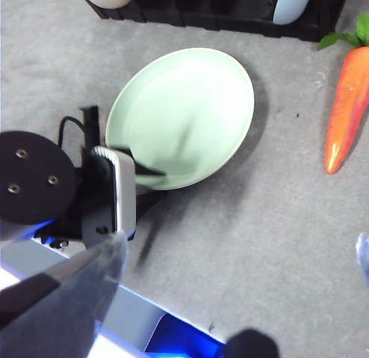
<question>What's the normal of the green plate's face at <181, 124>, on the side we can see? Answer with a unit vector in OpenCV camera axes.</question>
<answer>(-0.45, -0.34, -0.82)</answer>
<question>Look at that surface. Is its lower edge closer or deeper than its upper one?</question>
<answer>closer</answer>
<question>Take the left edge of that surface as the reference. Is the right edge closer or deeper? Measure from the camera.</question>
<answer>closer</answer>
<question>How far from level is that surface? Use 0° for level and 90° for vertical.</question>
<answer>1°</answer>
